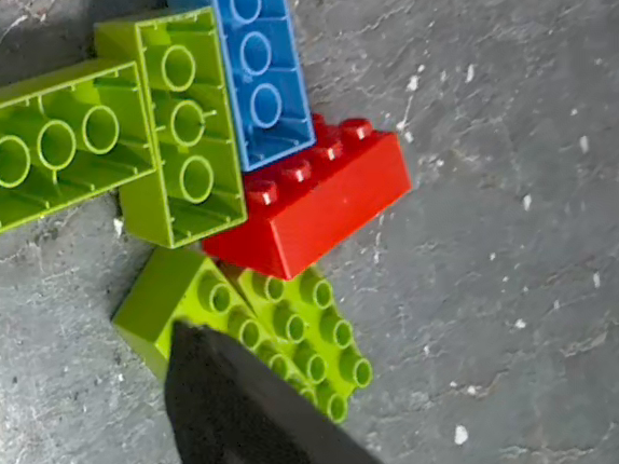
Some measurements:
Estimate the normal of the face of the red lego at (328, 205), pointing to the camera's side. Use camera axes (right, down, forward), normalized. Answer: [0.80, 0.16, -0.58]
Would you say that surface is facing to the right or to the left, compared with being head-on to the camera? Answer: Right.
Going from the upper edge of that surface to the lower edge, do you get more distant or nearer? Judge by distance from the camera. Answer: More distant.
